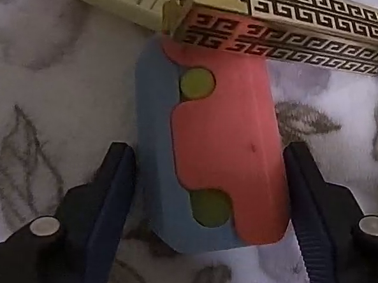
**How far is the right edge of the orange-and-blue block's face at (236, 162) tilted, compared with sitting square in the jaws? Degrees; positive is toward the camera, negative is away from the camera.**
7

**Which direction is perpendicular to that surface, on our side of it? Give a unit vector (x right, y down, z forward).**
[-0.16, -0.19, -0.97]

